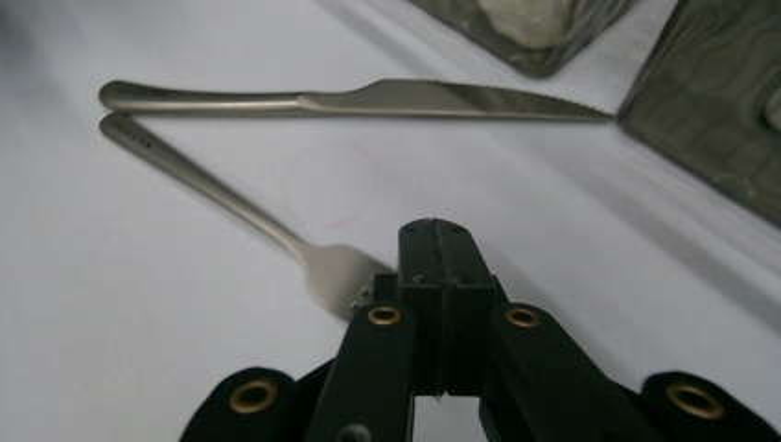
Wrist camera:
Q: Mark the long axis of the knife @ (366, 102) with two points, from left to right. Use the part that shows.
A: (101, 102) and (614, 105)
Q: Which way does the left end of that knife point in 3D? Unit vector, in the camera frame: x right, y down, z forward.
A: (-0.99, -0.05, 0.15)
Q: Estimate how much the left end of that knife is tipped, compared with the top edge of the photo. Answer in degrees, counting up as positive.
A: 0
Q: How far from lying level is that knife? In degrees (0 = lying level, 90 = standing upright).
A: 1 degree.
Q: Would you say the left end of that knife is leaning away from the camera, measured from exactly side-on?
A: Yes.
